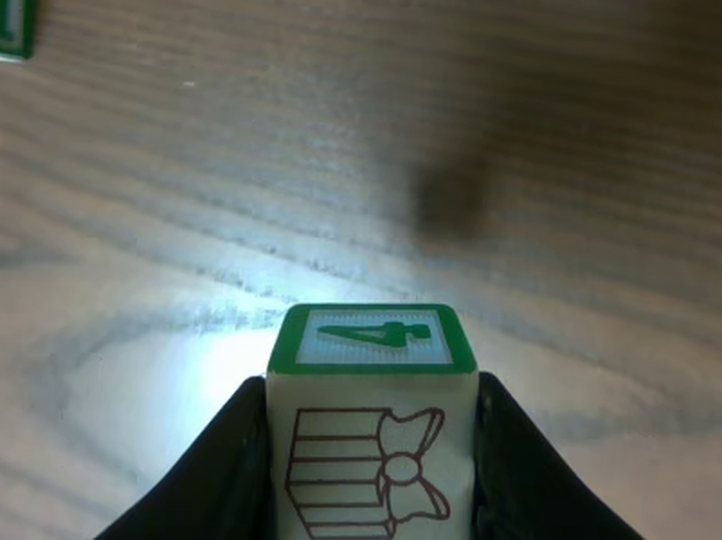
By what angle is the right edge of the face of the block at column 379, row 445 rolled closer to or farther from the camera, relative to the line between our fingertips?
1° closer.

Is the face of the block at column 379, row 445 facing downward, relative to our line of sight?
Yes.

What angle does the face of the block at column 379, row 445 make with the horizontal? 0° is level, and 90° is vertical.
7°.

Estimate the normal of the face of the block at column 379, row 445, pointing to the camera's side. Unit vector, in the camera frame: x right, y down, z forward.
x=-0.02, y=0.24, z=-0.97

